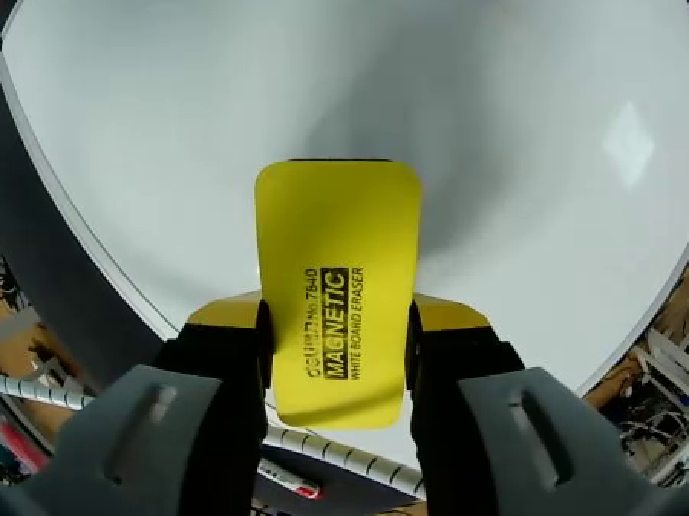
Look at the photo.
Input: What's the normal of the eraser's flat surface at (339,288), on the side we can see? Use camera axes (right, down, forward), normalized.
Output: (-0.01, 0.29, -0.96)
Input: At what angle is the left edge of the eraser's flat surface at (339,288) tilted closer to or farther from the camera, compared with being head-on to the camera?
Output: Farther by 2°
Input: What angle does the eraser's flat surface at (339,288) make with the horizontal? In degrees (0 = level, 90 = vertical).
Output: 4°
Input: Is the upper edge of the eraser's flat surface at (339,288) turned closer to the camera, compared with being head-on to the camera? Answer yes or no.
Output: Yes
